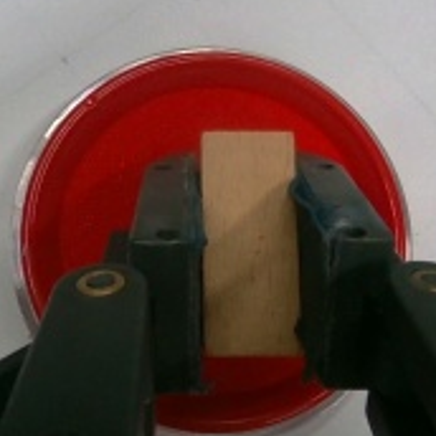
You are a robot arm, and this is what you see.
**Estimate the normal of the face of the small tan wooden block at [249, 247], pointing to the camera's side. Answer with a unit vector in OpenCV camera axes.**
(-0.04, -0.06, -1.00)

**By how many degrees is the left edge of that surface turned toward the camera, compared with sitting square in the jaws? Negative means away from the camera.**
-3

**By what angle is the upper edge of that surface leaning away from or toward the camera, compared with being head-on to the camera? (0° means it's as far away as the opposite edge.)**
1° away from the camera.

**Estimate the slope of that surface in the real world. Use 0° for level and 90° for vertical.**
12°.

